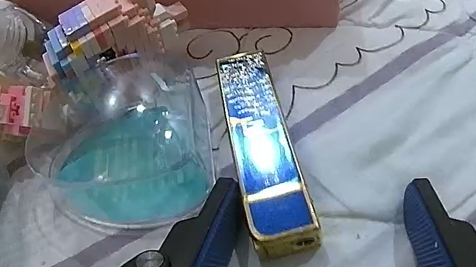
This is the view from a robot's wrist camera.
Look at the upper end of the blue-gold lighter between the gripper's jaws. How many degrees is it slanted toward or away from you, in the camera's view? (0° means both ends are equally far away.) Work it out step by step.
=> Ends: upper <240, 53>; lower <290, 254>
Axis, lower to upper (right, down, forward): [-0.14, -0.73, 0.67]
Result: away by 42°
